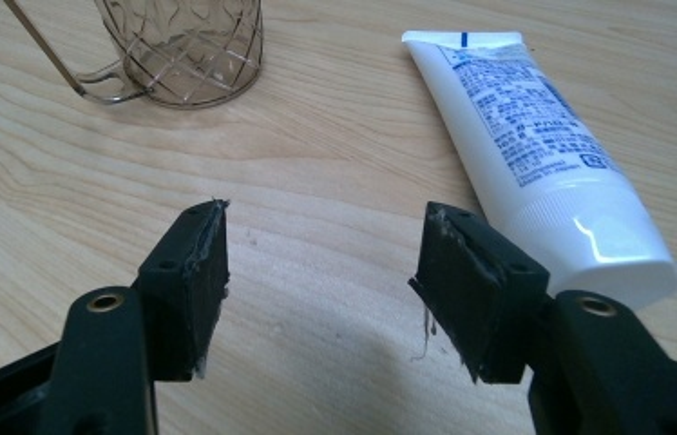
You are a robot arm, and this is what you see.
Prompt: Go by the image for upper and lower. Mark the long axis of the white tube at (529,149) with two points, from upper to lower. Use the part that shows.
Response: (433,10) and (638,307)

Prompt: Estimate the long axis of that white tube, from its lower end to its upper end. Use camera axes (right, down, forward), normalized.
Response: x=-0.09, y=-0.73, z=0.68

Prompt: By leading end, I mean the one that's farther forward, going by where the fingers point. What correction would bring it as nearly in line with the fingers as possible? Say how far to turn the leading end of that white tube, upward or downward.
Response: Turn it down by 29°.

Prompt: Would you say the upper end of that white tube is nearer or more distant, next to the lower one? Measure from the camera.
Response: More distant.

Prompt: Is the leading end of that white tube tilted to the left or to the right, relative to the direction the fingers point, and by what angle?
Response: Left by 1°.

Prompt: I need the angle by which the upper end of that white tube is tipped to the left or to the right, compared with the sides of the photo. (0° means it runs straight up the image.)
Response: Left by 35°.

